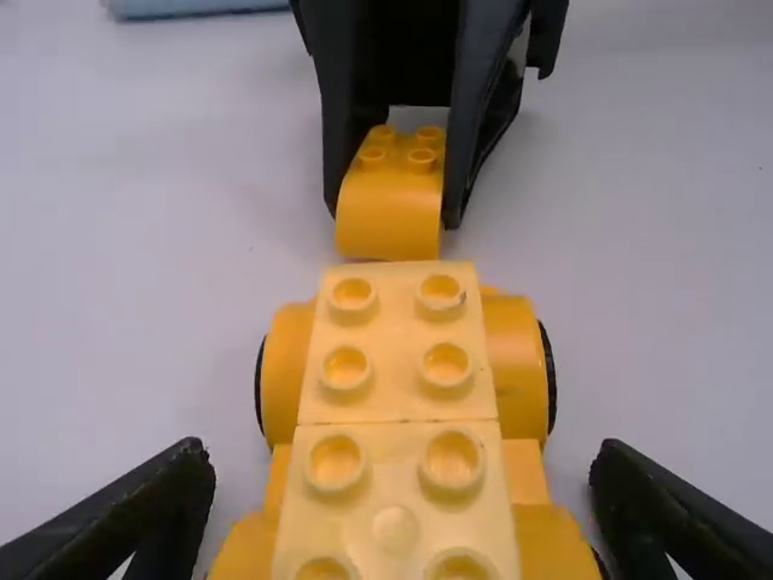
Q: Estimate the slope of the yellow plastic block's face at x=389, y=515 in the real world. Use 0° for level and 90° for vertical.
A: 3 deg
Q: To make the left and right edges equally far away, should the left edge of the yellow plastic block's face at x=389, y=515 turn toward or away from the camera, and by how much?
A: Turn it 3 deg toward the camera
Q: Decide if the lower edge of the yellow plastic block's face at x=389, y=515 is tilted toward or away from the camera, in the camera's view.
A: Toward the camera
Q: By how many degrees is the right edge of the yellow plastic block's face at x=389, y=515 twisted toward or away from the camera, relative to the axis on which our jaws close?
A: 2 deg toward the camera
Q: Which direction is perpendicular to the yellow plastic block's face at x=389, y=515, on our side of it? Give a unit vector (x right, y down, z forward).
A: [-0.05, -0.73, -0.68]
